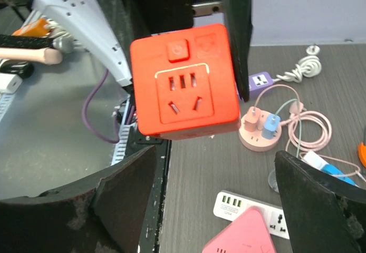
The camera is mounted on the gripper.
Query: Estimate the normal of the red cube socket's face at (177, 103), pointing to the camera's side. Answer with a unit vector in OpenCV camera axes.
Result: (-0.25, -0.12, -0.96)
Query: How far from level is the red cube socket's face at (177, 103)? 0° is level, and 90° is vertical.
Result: 24°.
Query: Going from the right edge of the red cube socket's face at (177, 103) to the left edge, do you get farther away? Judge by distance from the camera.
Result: Yes.
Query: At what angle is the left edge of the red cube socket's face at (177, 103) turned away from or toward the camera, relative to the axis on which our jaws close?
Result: Away from the camera by 6°.
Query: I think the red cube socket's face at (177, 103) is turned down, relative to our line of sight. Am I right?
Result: No.
